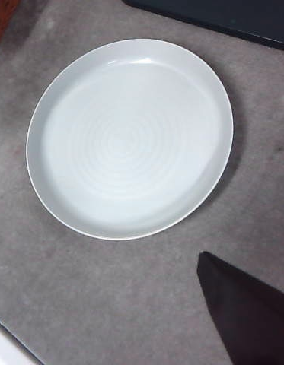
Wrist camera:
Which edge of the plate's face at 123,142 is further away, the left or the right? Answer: the left edge
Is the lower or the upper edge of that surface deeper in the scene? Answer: the upper edge
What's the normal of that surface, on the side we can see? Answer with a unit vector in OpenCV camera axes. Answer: (-0.21, -0.22, -0.95)
